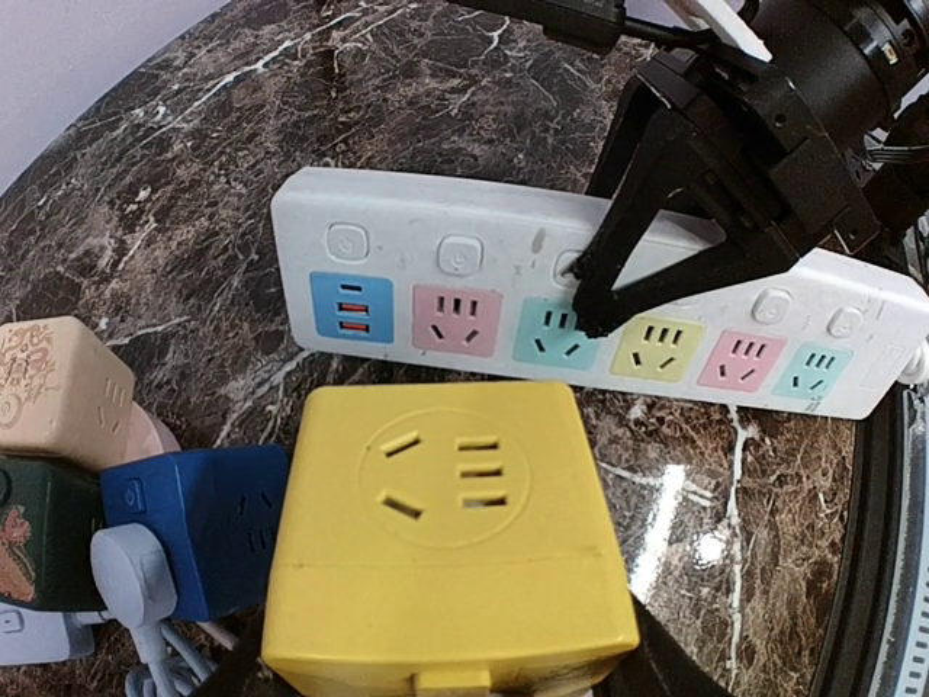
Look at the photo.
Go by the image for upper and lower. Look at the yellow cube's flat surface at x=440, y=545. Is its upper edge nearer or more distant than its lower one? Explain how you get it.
Normal (right, down, forward): [0.02, -0.79, -0.62]
Result: more distant

